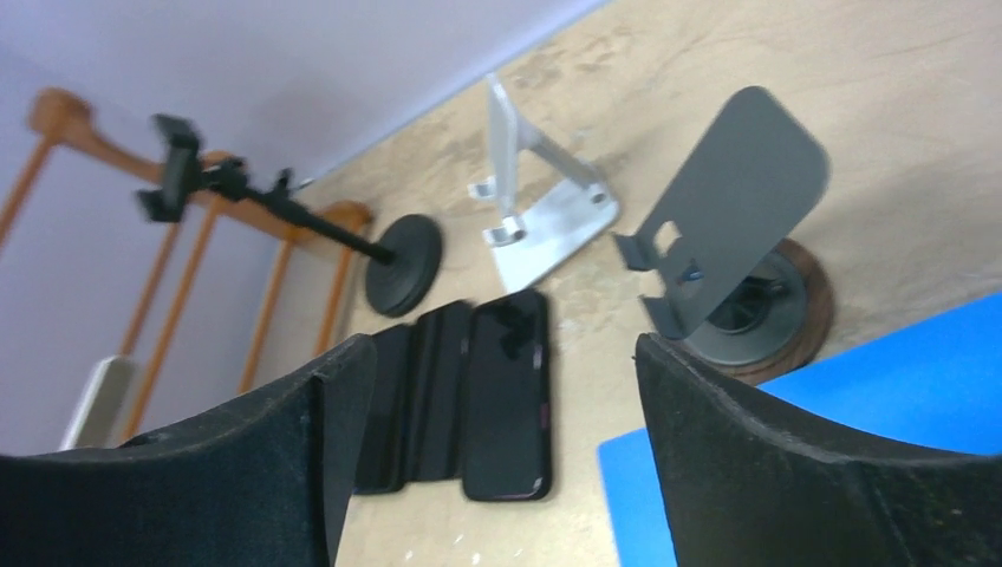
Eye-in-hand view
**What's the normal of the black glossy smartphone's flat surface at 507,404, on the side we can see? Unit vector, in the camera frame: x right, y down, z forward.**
(-0.66, -0.35, -0.67)

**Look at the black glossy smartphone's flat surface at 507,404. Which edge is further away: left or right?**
the left edge

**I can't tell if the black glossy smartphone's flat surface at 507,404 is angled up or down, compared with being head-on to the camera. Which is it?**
up

